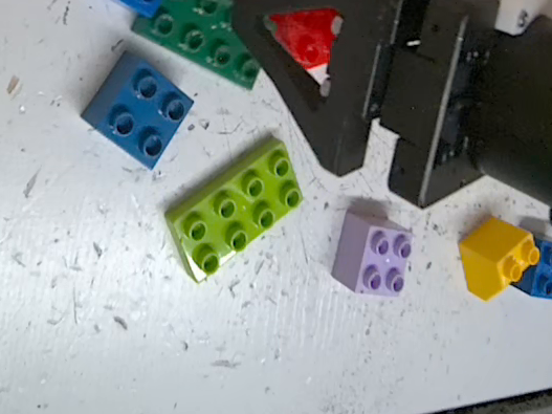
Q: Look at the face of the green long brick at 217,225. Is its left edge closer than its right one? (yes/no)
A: yes
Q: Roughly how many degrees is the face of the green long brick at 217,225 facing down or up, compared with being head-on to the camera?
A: 17 deg down
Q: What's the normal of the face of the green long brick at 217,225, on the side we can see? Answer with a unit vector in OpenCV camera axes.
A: x=0.52, y=0.24, z=-0.82
